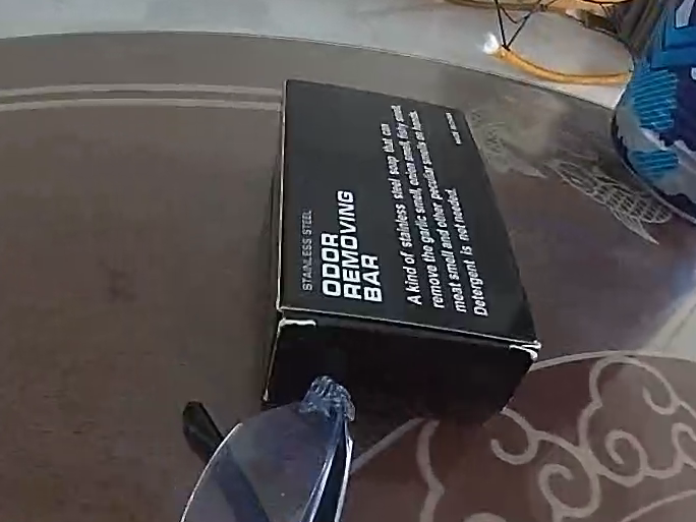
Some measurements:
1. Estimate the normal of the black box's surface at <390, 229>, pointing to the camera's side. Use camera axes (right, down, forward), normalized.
[0.22, -0.71, -0.67]
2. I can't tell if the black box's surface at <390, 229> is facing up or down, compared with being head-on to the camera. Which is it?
up
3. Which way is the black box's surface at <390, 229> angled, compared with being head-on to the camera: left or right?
right
